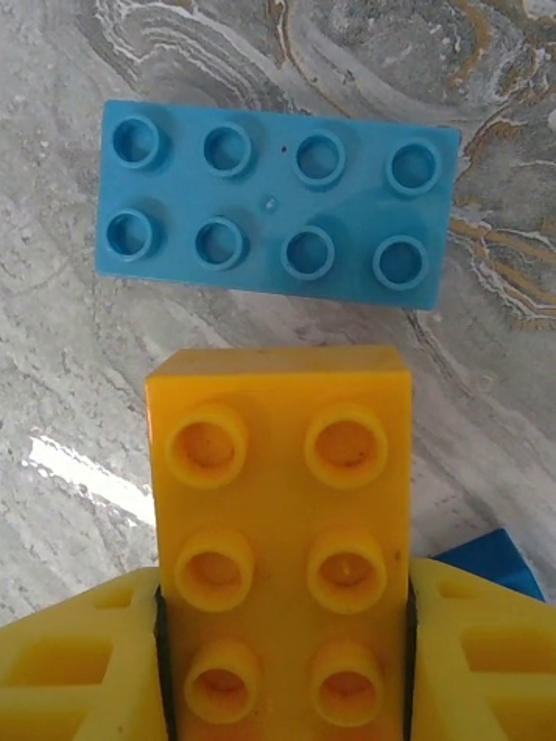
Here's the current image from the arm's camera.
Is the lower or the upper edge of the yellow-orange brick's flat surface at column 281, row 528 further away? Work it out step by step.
Normal (right, down, forward): x=-0.03, y=0.13, z=-0.99
Result: lower
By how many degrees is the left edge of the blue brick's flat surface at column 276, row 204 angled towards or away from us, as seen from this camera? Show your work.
Normal (right, down, forward): x=-0.09, y=0.16, z=-0.98
Result: away by 5 degrees
